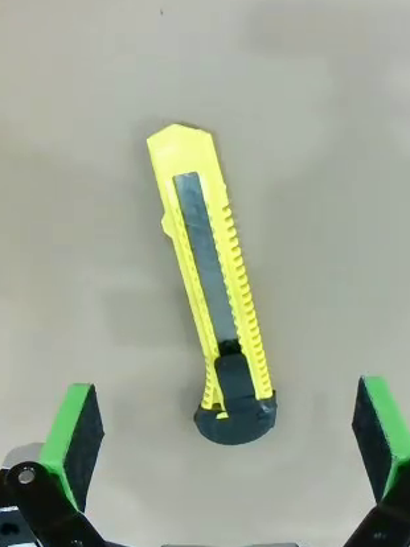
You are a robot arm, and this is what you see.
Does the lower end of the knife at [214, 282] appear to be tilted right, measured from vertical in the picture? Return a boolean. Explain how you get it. Ends: lower [249, 442]; upper [180, 122]
Result: True
